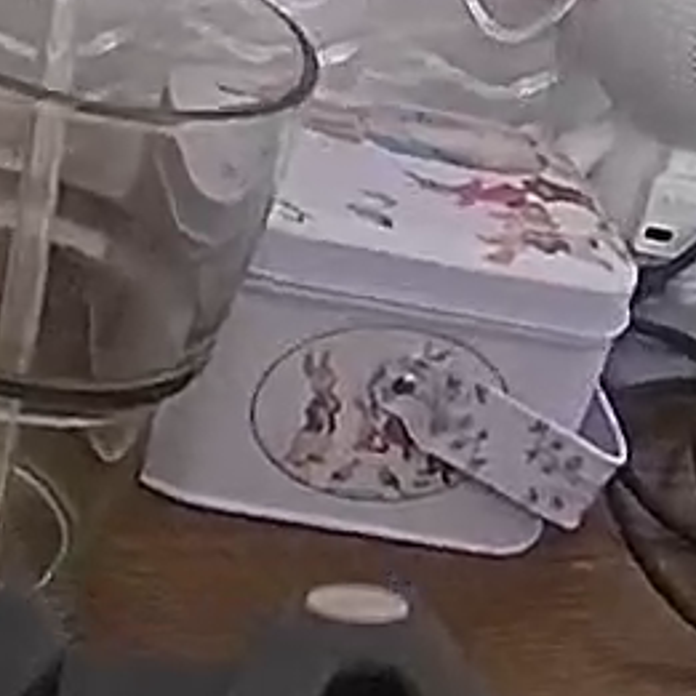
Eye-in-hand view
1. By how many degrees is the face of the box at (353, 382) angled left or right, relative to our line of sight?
Right by 13°.
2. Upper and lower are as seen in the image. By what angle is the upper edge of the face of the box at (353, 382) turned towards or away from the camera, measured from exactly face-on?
Towards the camera by 31°.
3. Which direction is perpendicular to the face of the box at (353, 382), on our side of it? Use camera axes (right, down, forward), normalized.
[0.20, 0.49, -0.85]
